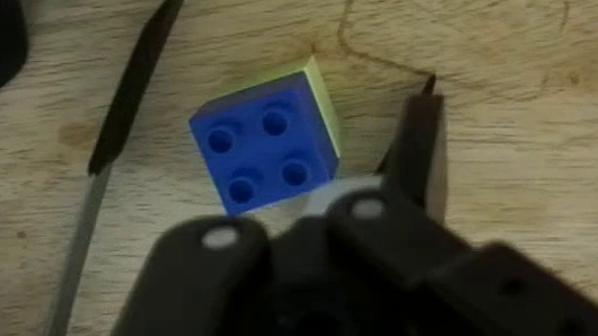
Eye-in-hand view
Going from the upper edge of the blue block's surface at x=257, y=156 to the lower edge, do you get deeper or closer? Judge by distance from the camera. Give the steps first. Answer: Normal (right, down, forward): [-0.15, 0.33, -0.93]
Result: deeper
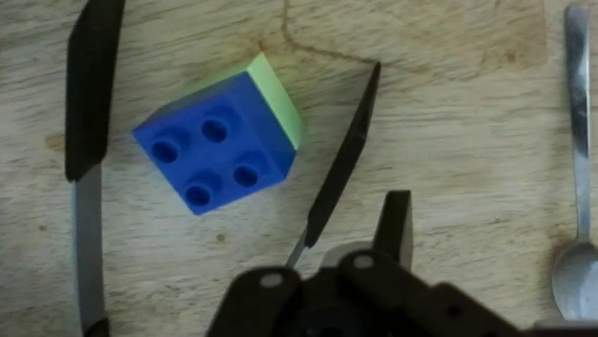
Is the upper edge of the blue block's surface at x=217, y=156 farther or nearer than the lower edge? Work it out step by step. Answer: Normal (right, down, forward): [-0.13, 0.46, -0.88]
Result: nearer
